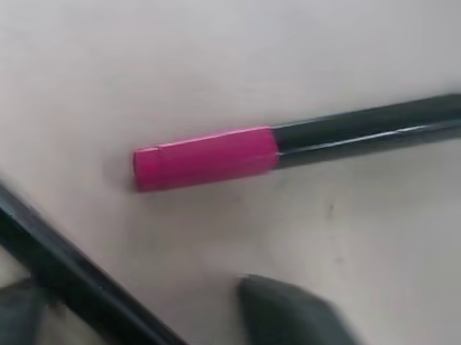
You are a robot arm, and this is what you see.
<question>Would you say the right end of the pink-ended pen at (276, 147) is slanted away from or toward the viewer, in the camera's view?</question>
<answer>Away</answer>
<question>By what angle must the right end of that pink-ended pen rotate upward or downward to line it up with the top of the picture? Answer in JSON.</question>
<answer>{"turn": "down", "degrees": 11}</answer>
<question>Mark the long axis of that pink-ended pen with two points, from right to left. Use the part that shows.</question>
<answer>(460, 112) and (134, 174)</answer>
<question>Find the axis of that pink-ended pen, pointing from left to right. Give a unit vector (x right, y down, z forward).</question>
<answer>[0.93, -0.16, 0.33]</answer>
